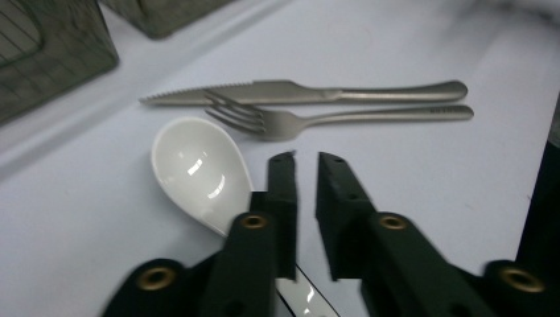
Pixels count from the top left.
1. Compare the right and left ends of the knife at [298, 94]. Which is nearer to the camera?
The left end.
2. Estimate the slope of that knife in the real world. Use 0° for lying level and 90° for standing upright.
0 degrees.
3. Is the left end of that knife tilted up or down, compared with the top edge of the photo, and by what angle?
0 degrees.
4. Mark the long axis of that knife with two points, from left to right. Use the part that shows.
[139, 94] and [466, 95]
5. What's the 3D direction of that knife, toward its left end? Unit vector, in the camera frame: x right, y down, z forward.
[-0.98, 0.04, -0.17]
